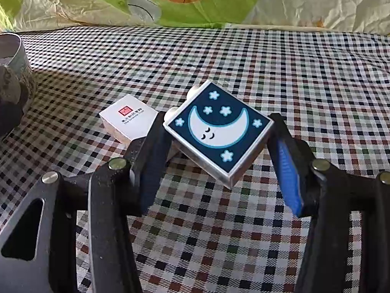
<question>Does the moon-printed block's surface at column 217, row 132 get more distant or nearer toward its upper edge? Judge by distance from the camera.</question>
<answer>more distant</answer>
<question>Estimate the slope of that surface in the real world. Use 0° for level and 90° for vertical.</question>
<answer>21°</answer>
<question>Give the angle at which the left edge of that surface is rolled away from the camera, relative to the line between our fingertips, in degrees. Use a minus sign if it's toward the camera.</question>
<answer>3</answer>
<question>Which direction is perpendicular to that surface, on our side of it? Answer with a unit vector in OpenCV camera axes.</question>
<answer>x=-0.13, y=-0.31, z=-0.94</answer>
